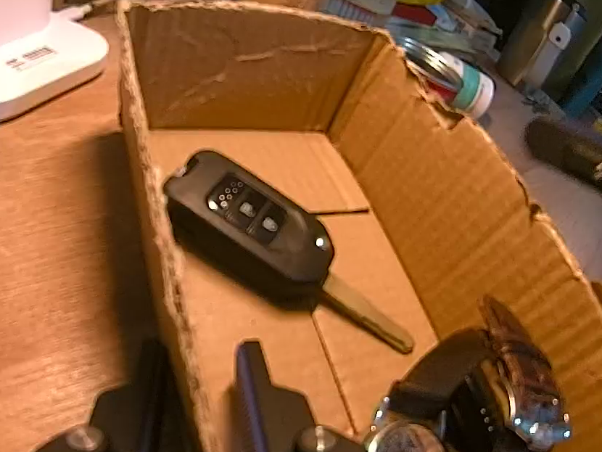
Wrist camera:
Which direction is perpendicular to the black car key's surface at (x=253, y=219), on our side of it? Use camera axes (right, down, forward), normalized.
[0.43, -0.57, -0.70]

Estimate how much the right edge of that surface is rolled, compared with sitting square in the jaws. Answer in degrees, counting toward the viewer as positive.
-14

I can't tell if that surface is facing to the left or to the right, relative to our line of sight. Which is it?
Right

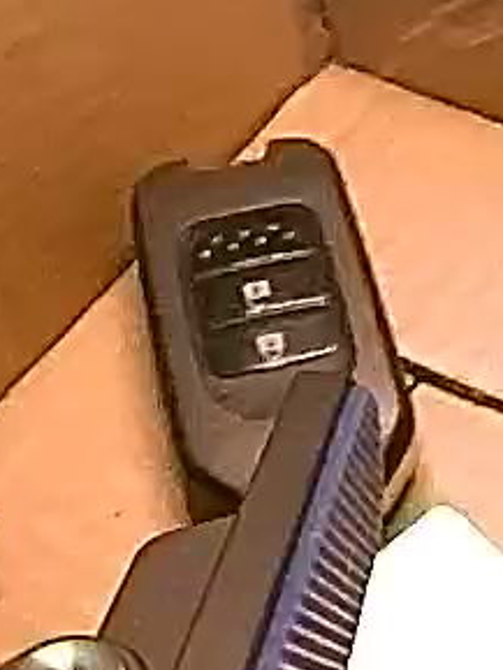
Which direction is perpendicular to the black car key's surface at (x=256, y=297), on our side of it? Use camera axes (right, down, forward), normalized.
[-0.15, -0.54, -0.83]

